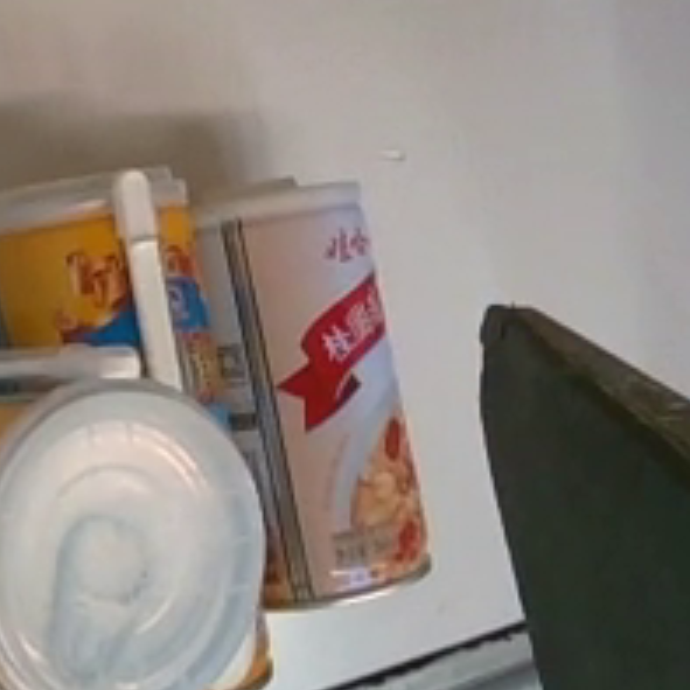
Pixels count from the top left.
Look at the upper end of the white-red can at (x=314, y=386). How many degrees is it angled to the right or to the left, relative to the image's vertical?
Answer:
to the left by 14°
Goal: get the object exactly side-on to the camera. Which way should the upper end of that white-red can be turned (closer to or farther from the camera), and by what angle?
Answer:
turn it farther from the camera by 6°
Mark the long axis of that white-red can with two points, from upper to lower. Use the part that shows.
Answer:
(x=265, y=187) and (x=365, y=596)
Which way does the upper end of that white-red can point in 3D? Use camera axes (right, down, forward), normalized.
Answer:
x=-0.23, y=-0.97, z=-0.08
